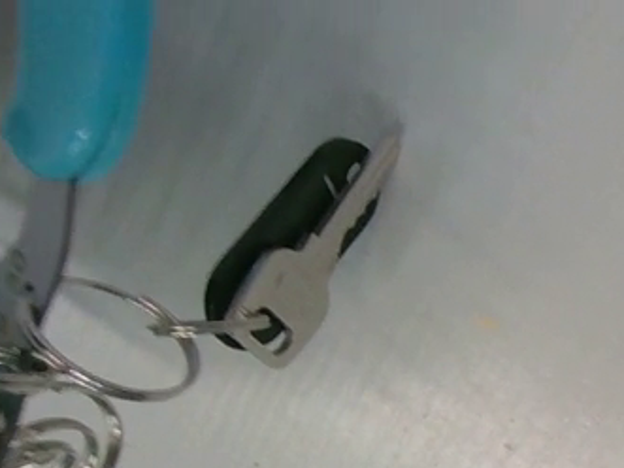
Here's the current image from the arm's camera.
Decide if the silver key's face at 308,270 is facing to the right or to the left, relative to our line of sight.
Right

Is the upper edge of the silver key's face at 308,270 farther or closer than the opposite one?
Closer

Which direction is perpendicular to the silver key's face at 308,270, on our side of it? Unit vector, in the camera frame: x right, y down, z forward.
x=0.80, y=0.30, z=-0.52

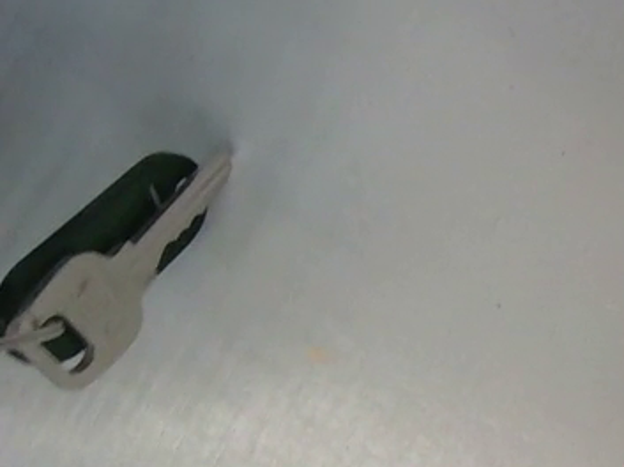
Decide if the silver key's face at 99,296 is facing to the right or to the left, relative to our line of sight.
Right

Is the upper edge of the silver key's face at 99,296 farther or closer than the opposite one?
Closer

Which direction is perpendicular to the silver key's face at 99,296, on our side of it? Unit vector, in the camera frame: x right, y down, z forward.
x=0.87, y=0.28, z=-0.41

